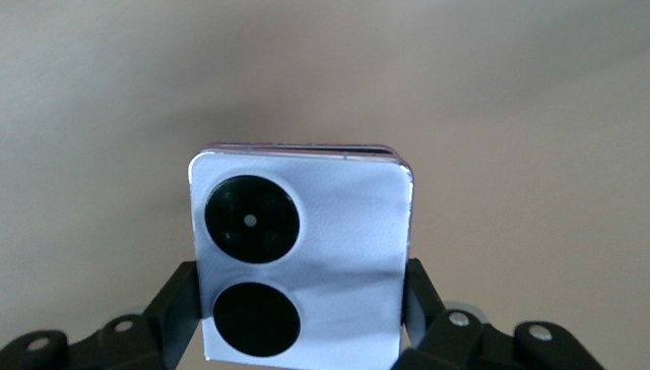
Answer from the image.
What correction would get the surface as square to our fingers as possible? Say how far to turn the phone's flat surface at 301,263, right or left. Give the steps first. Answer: Normal (right, down, forward): [-0.08, 0.38, -0.92]
Fingers: [0.00, -0.26, 0.97]
Result: Turn it 5° right
